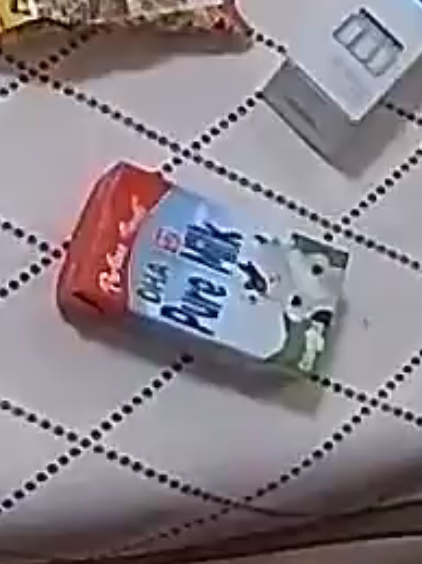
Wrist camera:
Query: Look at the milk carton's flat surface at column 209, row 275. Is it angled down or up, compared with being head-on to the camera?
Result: up
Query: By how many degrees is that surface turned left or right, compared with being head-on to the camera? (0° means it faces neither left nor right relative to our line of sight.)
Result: 16 degrees right
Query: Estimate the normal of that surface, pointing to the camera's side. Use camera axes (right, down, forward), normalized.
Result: (0.28, -0.19, -0.94)
